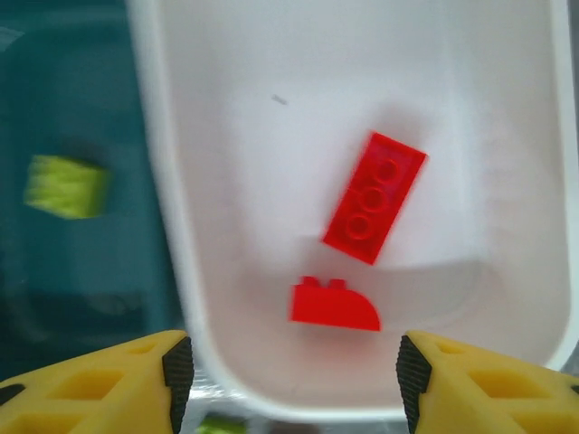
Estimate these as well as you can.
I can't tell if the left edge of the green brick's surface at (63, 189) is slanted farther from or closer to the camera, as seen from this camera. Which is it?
Farther from the camera
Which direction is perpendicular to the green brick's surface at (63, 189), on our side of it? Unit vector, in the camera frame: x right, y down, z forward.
x=-0.16, y=0.09, z=-0.98
